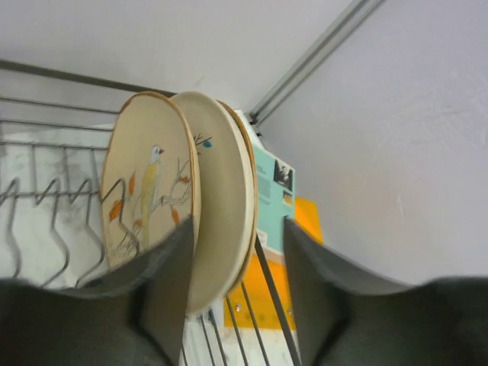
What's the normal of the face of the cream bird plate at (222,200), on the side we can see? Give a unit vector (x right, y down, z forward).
[-0.50, -0.12, -0.86]
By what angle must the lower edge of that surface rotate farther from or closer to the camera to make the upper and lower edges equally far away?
turn it 5 degrees farther from the camera
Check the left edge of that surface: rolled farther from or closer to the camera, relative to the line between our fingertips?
farther
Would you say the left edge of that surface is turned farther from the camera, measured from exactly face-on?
yes
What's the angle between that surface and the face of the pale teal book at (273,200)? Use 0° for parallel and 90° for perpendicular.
71 degrees
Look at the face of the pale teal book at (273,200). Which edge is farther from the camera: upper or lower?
upper
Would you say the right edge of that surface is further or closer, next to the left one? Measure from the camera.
further
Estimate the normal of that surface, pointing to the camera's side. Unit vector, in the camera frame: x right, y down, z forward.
[0.59, -0.48, -0.65]
